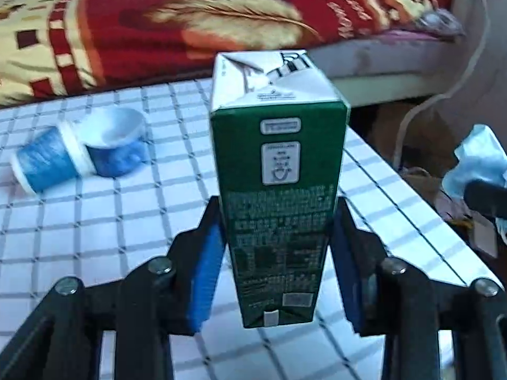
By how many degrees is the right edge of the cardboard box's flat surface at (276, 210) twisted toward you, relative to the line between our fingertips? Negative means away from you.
-4
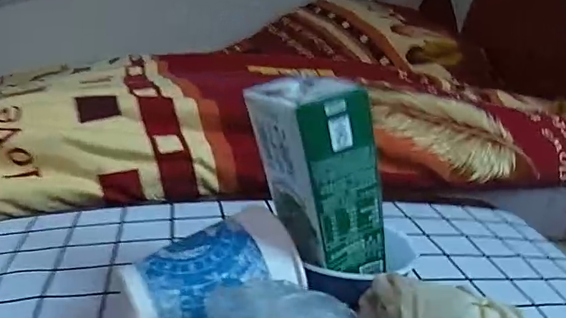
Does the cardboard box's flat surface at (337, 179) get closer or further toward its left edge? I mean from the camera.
closer
